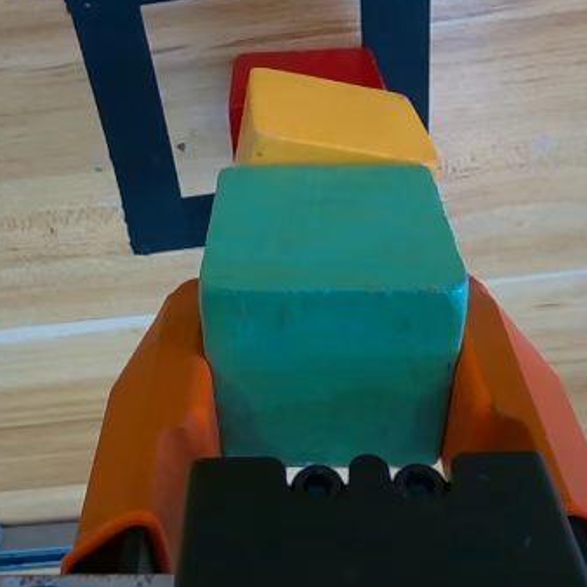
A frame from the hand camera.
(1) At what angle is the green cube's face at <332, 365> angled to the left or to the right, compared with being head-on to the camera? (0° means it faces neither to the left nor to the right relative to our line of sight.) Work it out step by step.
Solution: Normal (right, down, forward): [0.01, 0.56, -0.83]
Result: 4° right
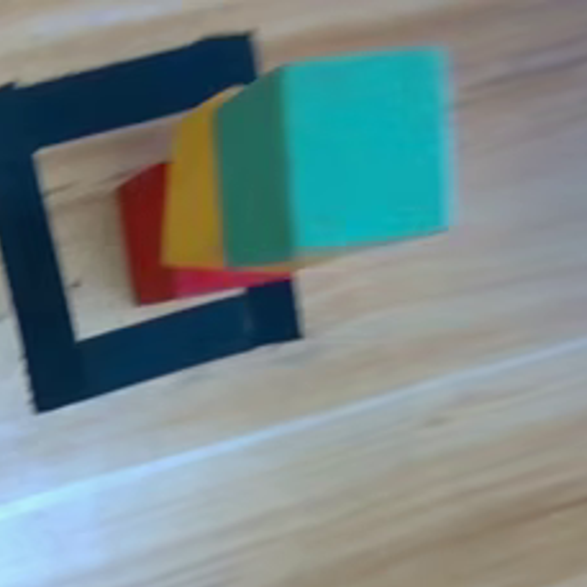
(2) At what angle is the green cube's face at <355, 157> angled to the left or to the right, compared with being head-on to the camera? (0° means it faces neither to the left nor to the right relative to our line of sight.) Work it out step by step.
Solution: Normal (right, down, forward): [0.45, -0.05, -0.89]
Result: 30° right
